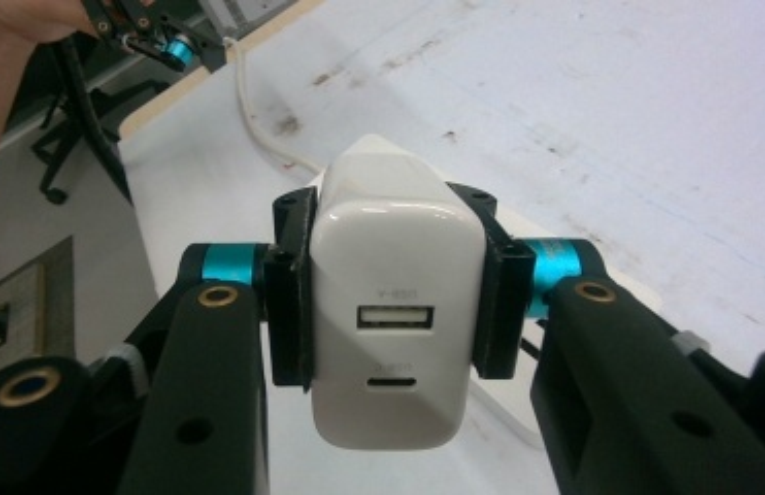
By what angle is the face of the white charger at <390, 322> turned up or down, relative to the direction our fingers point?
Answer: 2° down
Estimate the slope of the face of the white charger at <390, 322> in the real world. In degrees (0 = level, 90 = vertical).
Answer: 58°
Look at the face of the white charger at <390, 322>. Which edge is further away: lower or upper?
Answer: The lower edge
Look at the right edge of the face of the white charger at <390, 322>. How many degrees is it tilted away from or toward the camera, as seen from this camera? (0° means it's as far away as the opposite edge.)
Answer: 5° away from the camera
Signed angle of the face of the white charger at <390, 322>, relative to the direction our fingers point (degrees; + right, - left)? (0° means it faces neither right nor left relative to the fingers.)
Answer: -1
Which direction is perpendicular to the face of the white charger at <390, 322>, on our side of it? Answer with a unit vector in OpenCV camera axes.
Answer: (0.07, 0.34, -0.94)
